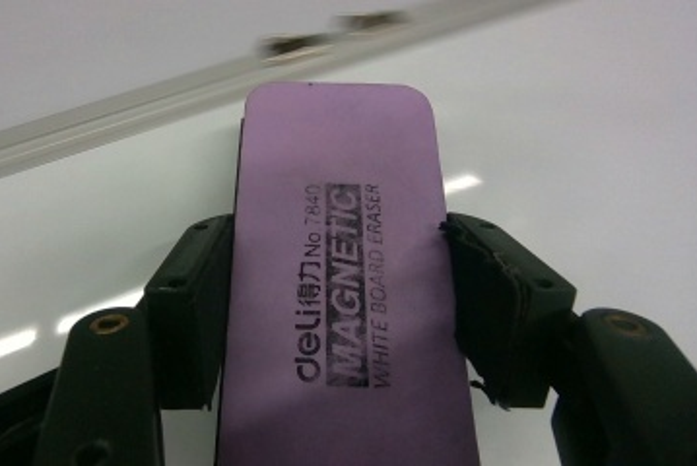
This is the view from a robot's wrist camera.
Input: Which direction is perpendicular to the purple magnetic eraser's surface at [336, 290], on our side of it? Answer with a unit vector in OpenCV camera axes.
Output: [0.14, -0.39, -0.91]
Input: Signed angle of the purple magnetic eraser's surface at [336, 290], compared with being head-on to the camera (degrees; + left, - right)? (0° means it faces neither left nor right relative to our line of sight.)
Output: -7
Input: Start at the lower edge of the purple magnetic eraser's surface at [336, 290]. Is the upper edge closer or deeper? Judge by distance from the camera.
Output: Deeper
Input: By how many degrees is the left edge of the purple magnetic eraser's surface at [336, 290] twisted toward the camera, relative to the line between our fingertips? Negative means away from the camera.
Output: 2
